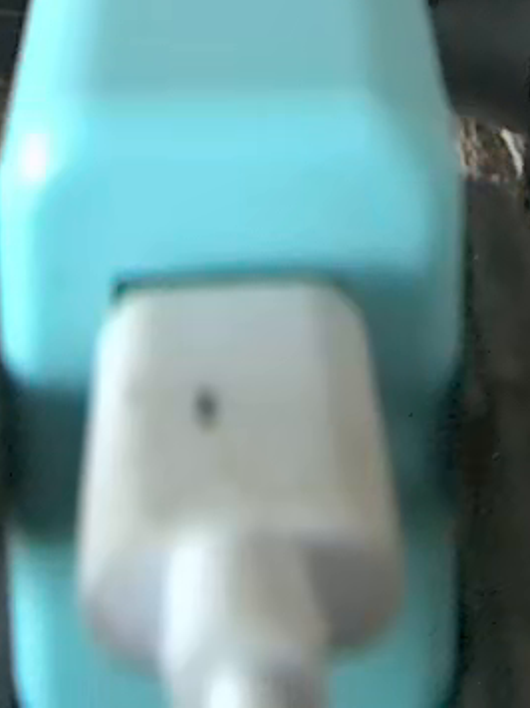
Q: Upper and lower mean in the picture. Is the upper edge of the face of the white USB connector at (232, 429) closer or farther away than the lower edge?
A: farther away
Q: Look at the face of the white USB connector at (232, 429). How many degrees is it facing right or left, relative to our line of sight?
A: 2° left
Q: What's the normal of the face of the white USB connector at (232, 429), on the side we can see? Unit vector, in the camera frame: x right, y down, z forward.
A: x=-0.01, y=-0.68, z=-0.74
